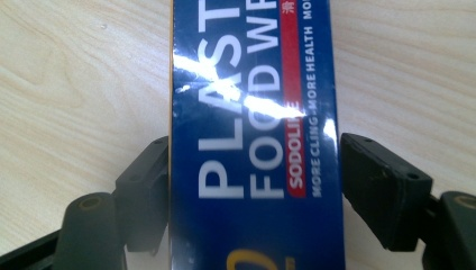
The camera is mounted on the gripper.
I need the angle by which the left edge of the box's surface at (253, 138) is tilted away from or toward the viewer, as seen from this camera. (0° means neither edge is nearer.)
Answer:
away by 5 degrees
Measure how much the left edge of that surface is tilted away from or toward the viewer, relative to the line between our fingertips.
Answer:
away by 8 degrees
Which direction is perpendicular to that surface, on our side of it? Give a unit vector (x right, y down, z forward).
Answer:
[-0.14, -0.13, -0.98]
